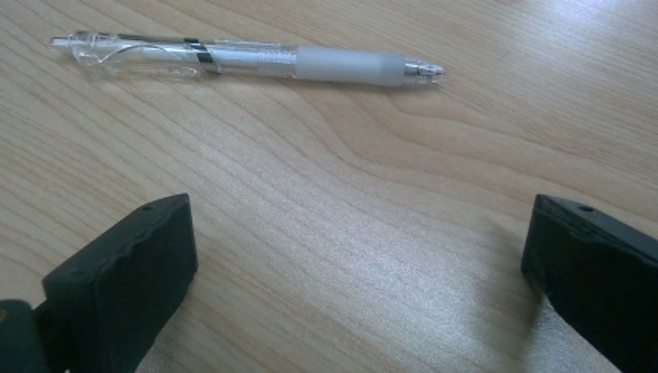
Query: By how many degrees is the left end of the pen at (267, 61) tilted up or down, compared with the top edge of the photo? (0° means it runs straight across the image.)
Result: Up by 4°.
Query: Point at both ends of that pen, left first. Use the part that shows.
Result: (50, 48) and (445, 72)
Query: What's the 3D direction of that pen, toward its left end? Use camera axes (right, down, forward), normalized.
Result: (-0.99, -0.08, 0.06)
